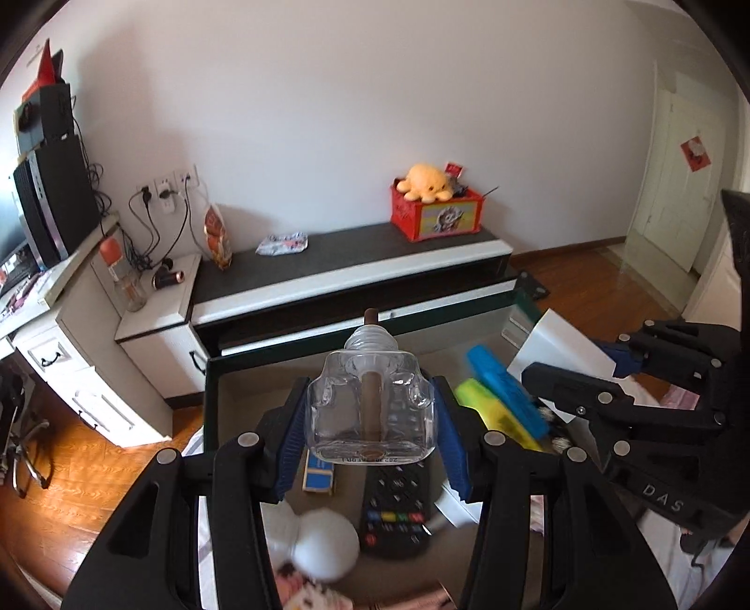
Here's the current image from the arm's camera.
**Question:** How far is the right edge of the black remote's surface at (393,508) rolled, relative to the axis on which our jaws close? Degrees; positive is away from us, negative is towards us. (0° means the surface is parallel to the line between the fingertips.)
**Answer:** -3

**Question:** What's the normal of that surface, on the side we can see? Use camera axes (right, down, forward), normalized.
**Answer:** (-0.03, -0.70, -0.71)

